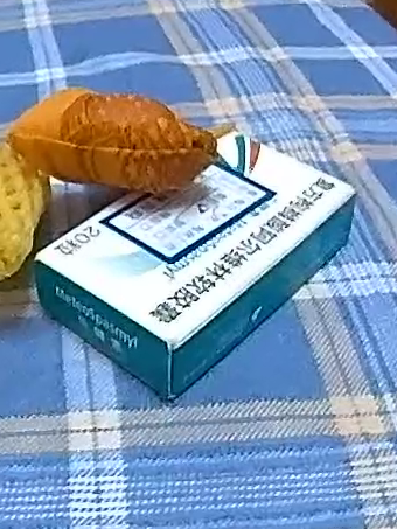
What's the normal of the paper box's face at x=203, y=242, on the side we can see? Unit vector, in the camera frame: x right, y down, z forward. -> (0.03, -0.78, -0.63)
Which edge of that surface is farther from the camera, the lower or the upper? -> The upper edge
